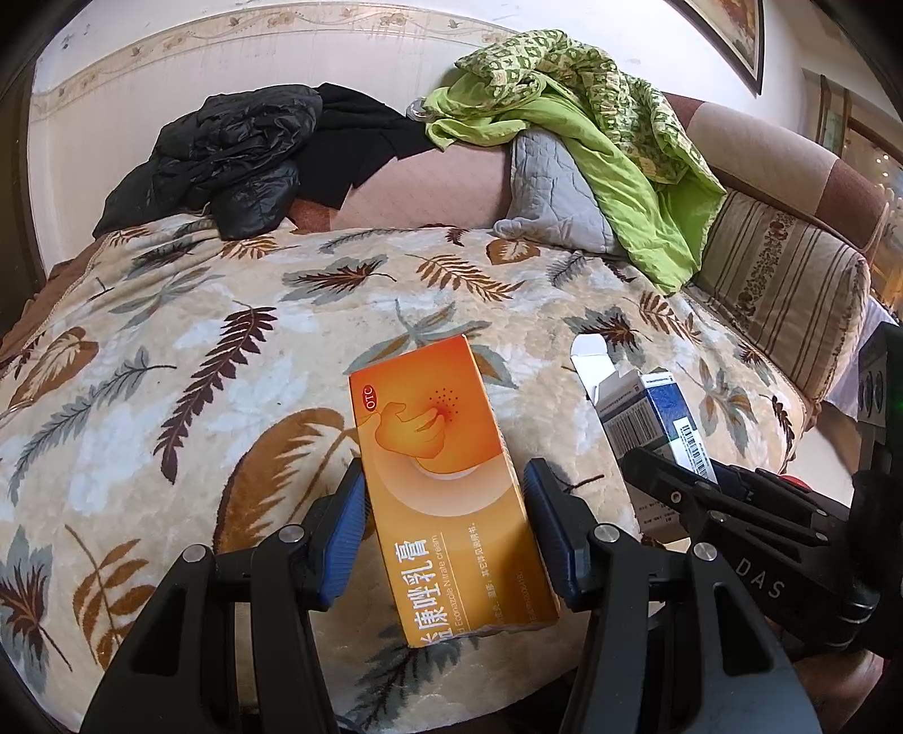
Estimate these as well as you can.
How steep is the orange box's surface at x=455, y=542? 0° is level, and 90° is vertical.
24°
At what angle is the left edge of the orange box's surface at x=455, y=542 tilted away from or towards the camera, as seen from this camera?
6° away
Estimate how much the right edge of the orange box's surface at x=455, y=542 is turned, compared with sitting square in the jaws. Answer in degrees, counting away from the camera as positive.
-8
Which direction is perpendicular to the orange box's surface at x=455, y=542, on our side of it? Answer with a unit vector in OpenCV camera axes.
[-0.11, -0.53, -0.84]
